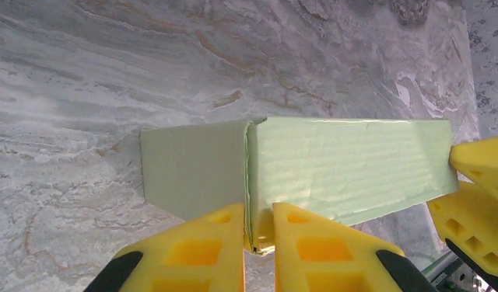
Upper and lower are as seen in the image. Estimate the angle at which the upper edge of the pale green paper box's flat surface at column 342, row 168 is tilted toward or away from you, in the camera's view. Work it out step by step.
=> Normal (right, down, forward): [0.57, 0.00, -0.82]
Result: 3° toward
